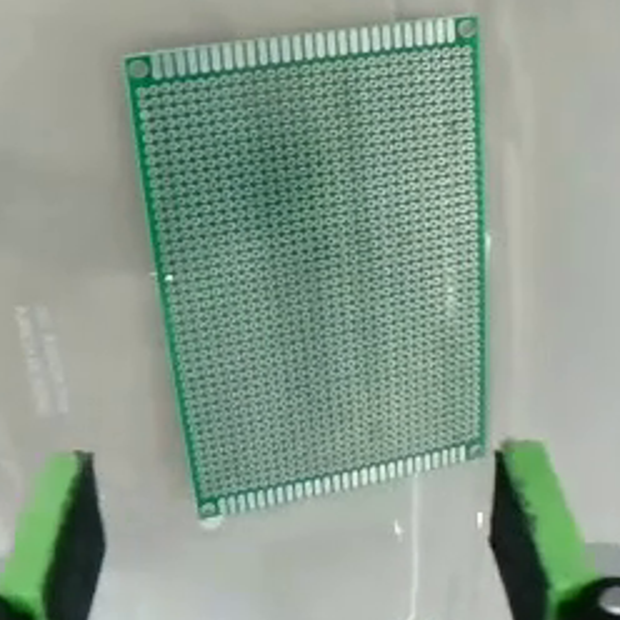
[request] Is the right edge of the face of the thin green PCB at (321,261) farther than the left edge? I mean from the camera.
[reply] Yes.
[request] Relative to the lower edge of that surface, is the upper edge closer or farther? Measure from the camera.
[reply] Closer.
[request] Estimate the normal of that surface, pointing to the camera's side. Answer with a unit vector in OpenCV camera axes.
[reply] x=0.23, y=0.44, z=-0.87
